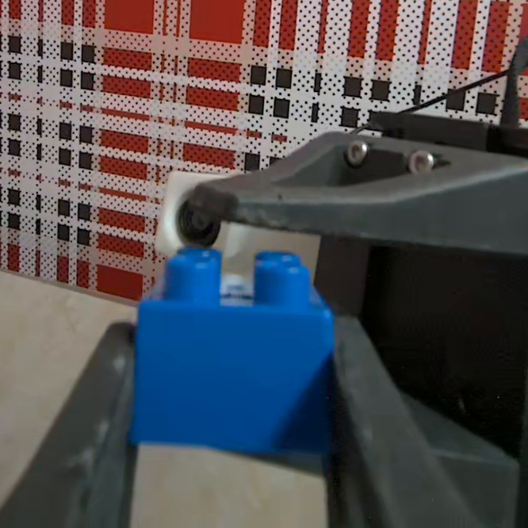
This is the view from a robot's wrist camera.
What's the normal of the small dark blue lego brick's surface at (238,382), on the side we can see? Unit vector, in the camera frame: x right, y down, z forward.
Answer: (0.04, 0.30, -0.95)
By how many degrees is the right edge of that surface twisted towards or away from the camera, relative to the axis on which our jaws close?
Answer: 1 degree towards
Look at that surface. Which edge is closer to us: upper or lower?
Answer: Upper
